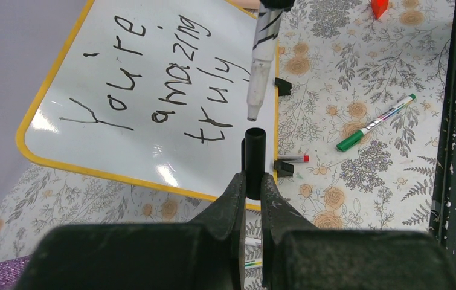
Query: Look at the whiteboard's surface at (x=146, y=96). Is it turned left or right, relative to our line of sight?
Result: Right
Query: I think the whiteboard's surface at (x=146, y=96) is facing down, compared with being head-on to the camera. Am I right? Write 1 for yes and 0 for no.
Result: 0
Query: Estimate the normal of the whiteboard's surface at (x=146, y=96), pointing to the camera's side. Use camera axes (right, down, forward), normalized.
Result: [0.46, -0.36, -0.81]
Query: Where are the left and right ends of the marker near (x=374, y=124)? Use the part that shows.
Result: (x=338, y=150) and (x=414, y=95)
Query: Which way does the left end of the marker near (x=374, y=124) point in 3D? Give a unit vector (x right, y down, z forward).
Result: [-0.82, 0.57, 0.02]
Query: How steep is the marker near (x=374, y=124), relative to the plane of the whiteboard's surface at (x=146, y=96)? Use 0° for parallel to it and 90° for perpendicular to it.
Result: 37 degrees
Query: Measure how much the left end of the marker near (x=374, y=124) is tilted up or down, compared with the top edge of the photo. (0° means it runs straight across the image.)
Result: Down by 36 degrees
